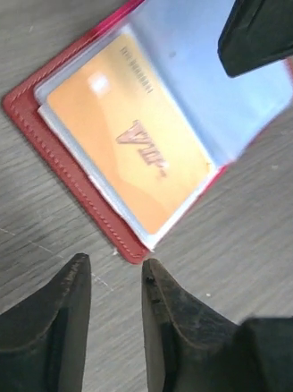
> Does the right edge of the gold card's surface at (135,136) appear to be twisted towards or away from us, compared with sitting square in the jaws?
away
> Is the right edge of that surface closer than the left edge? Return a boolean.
false
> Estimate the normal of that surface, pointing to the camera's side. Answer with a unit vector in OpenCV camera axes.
[0.52, 0.05, -0.85]
